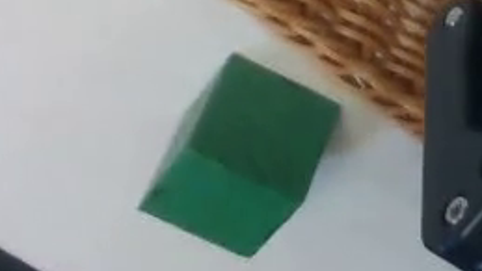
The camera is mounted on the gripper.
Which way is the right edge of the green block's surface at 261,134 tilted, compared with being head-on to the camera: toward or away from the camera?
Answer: Away.
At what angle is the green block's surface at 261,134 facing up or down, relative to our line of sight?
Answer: Up by 30°.
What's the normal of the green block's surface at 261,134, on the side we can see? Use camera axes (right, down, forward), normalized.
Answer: [0.38, -0.46, -0.80]
